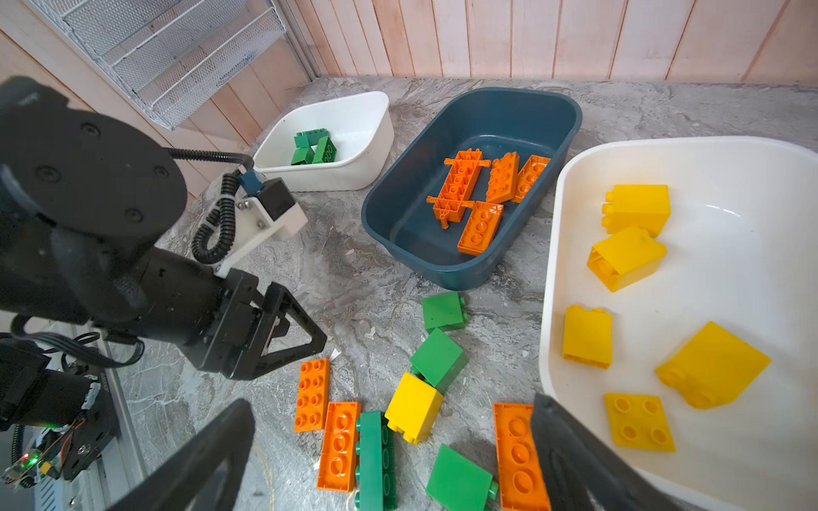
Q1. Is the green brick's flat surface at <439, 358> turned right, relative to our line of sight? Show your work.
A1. Normal (right, down, forward): [-0.30, -0.53, -0.80]
Result: No

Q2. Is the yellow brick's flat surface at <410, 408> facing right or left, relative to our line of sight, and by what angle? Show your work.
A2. Normal (right, down, forward): [-0.31, -0.53, -0.79]
Result: 18° left

